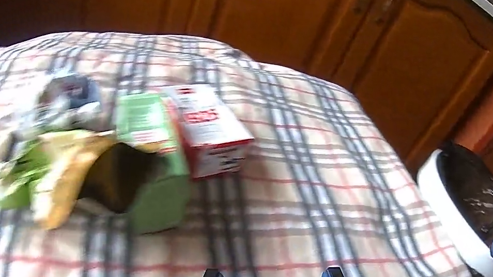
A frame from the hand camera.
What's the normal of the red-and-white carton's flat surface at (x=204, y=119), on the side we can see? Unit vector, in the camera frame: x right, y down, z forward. (0.24, -0.77, -0.59)
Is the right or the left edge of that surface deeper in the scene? right
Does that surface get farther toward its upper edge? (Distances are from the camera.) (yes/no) yes
